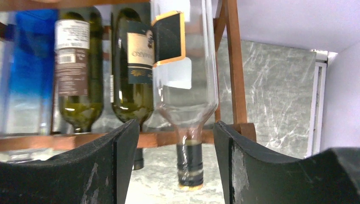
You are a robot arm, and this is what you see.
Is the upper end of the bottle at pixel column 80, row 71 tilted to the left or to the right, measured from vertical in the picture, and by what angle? 4 degrees left.
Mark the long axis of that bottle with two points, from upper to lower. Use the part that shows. column 76, row 3 and column 84, row 133
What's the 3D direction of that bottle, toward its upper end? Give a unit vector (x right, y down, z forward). x=-0.05, y=-1.00, z=-0.04
